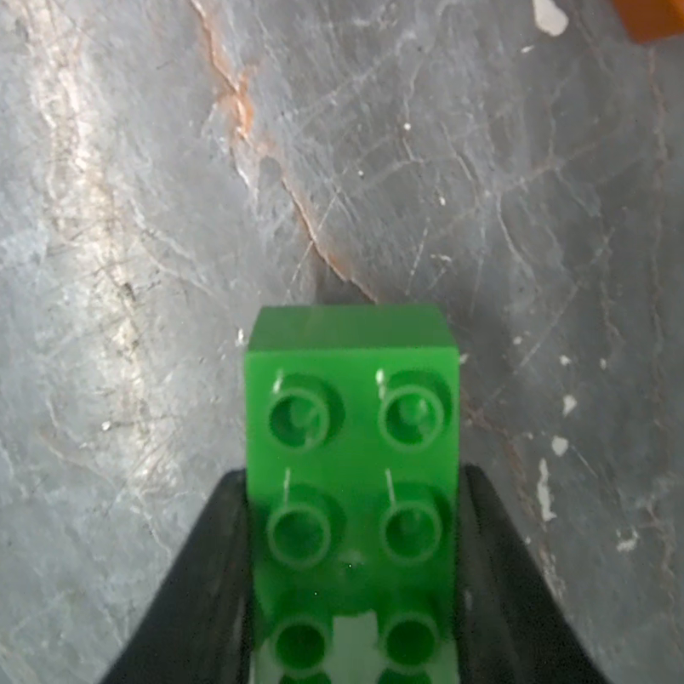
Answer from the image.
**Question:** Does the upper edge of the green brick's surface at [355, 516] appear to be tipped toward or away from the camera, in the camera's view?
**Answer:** Toward.

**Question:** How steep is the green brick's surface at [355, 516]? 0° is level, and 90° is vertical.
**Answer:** 5°.

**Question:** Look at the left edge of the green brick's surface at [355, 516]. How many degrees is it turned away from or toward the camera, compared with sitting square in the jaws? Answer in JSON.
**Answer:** {"direction": "none", "degrees": 0}

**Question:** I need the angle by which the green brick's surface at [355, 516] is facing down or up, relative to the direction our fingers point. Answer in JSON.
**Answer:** {"direction": "up", "degrees": 24}

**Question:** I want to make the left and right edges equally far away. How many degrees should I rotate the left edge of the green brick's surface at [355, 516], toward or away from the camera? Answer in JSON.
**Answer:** {"turn": "none", "degrees": 0}

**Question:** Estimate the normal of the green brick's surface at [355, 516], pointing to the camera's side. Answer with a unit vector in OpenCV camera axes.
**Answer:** x=-0.03, y=0.30, z=-0.95

